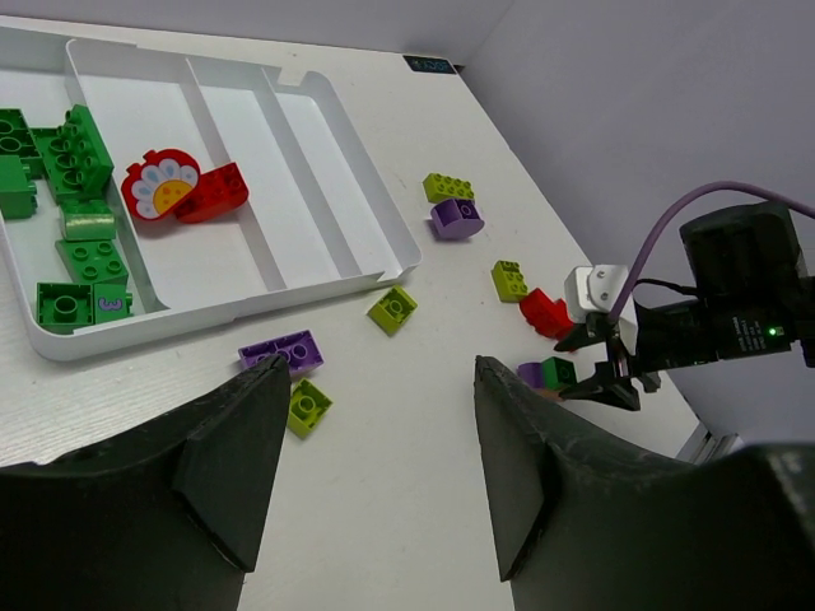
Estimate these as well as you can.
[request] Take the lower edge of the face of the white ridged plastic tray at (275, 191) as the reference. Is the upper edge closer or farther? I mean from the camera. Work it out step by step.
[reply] Normal (right, down, forward): (0.53, -0.46, -0.71)
Result: Farther.
